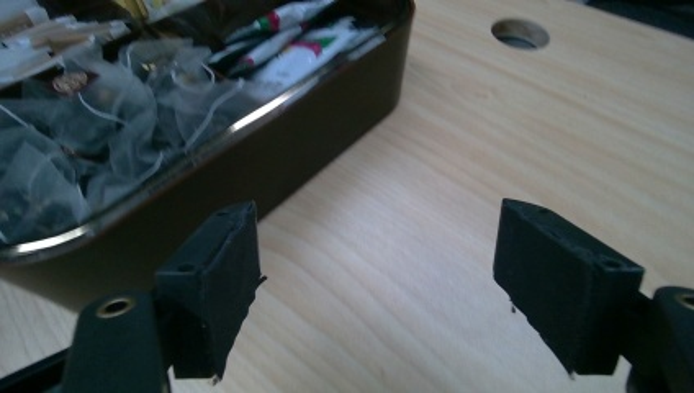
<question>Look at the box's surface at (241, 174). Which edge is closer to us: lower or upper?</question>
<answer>Upper</answer>
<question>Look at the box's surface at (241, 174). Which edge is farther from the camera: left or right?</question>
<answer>Right</answer>
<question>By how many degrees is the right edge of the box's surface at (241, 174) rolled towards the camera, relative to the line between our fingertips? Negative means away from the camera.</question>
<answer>-48</answer>
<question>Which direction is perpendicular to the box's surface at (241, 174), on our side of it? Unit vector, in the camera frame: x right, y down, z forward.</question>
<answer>[0.74, 0.55, -0.39]</answer>
